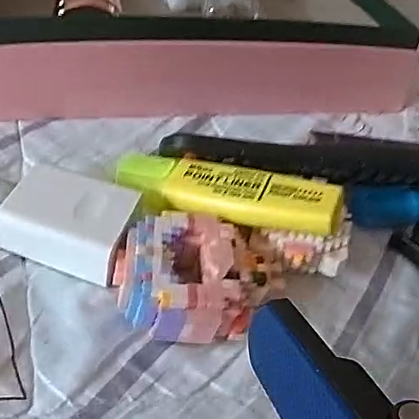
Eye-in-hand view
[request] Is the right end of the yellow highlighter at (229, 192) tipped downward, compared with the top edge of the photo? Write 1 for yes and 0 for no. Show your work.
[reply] Ends: right (342, 216); left (116, 168)
Result: 1
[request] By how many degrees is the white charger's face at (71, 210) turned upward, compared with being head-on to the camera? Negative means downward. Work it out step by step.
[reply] Normal (right, down, forward): x=0.18, y=-0.71, z=-0.69
Result: 45
